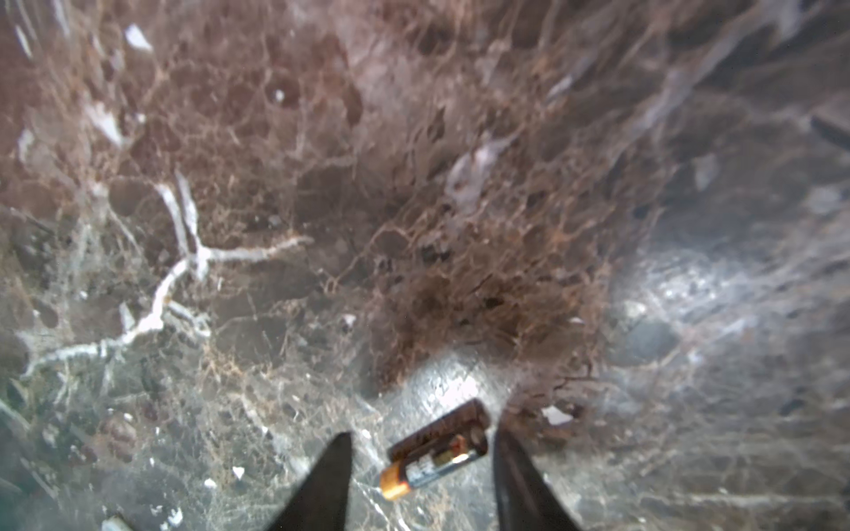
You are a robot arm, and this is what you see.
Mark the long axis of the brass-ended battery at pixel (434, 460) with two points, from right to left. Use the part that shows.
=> (485, 433) and (381, 488)
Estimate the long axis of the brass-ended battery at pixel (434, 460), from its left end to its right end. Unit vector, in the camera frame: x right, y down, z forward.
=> x=0.76, y=-0.58, z=-0.30
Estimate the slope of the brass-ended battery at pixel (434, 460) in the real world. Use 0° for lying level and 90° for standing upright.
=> 6°.
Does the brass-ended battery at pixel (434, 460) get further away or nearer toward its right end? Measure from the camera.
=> Nearer.
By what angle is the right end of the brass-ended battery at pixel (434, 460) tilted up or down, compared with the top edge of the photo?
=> Up by 28°.
